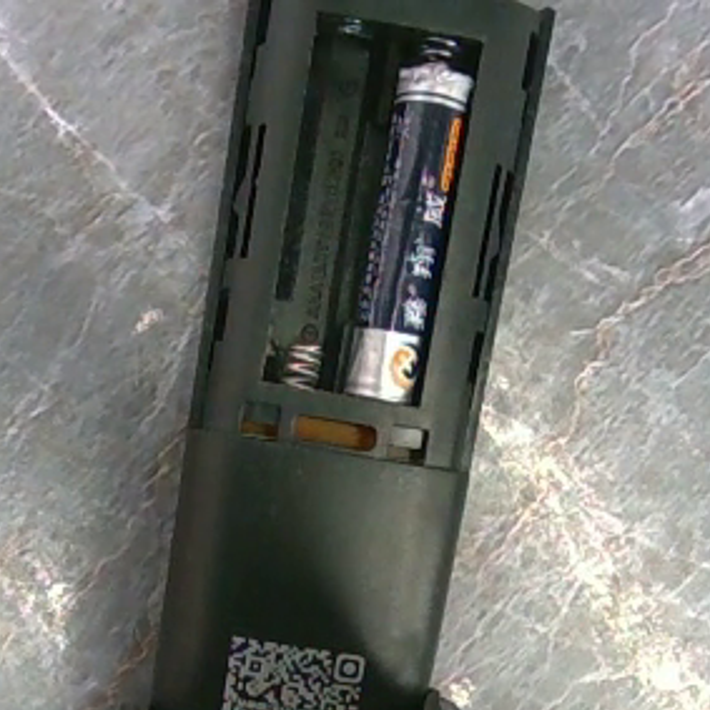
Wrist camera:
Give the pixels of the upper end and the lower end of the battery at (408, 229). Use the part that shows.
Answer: (444, 38) and (377, 399)
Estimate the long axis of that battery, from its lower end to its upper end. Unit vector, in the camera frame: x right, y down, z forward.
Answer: (0.18, -0.98, 0.11)
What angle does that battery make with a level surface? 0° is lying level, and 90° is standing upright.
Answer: 2°
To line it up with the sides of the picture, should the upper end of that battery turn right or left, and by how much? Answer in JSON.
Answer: {"turn": "left", "degrees": 11}
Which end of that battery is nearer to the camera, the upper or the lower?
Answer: The lower end
